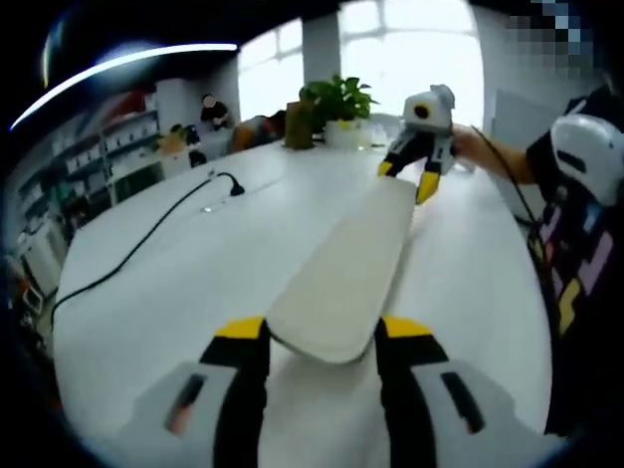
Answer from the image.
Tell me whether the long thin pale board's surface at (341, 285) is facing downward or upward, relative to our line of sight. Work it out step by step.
Normal (right, down, forward): (-0.01, -0.81, -0.59)
Result: upward
